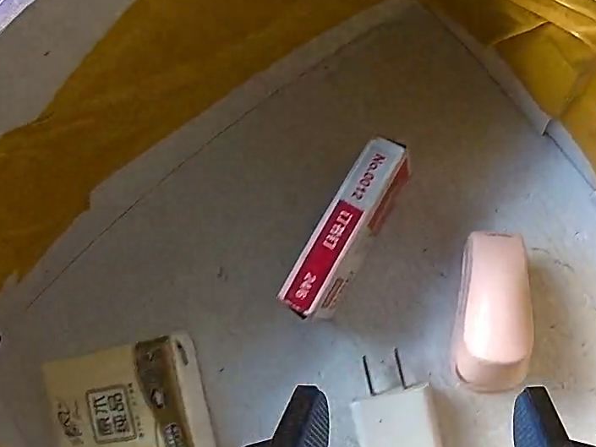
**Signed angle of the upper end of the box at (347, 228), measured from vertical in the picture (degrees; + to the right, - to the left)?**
29

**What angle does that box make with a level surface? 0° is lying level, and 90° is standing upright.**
1°

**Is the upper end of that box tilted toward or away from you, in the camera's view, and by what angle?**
Away by 5°

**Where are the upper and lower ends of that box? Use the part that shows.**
(395, 141) and (300, 316)

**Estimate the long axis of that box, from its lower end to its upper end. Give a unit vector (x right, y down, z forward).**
x=0.48, y=-0.87, z=0.05

